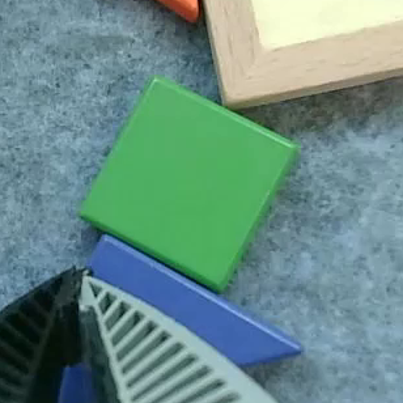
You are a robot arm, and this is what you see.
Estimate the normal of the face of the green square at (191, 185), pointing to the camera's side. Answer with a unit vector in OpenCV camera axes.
(0.03, -0.08, -1.00)
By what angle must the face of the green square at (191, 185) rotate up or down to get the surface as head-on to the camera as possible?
turn it 6 deg down
